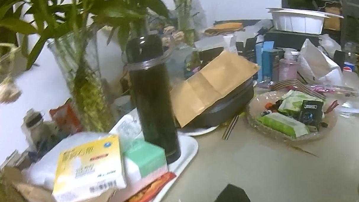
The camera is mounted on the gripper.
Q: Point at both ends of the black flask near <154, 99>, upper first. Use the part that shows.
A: <142, 35> and <170, 164>
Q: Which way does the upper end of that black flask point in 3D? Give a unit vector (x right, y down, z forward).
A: x=-0.17, y=-0.93, z=-0.32
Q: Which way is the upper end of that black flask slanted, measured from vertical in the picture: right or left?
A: Left.
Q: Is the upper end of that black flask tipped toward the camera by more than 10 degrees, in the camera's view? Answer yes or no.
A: Yes.
